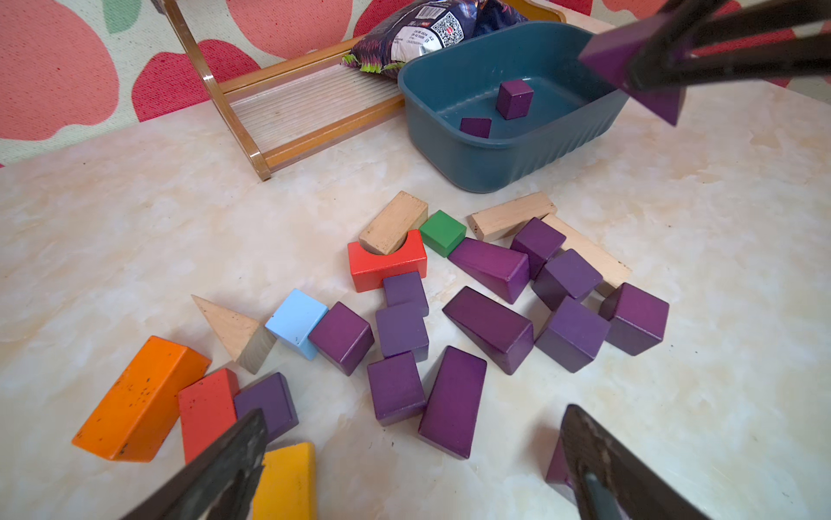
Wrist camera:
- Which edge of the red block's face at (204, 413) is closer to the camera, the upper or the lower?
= Lower
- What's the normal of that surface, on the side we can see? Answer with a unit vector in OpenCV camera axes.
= x=0.01, y=-0.54, z=-0.84
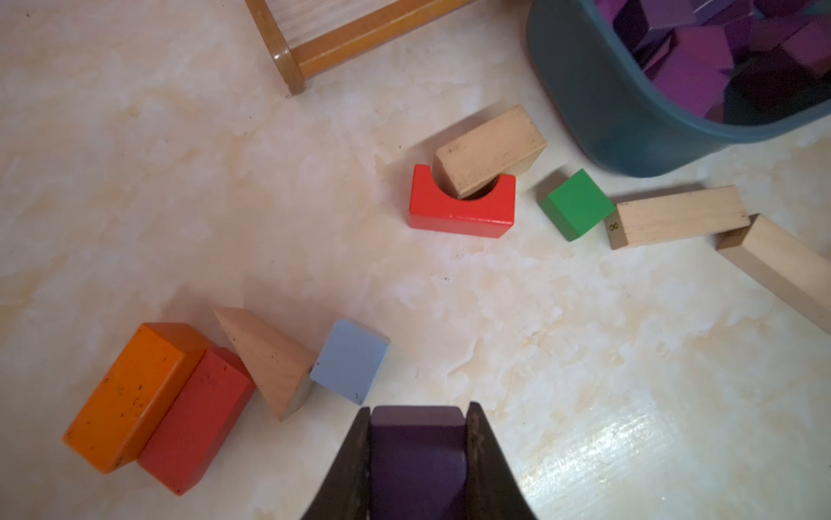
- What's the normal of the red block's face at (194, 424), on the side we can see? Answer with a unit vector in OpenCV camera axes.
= x=-0.01, y=-0.21, z=-0.98
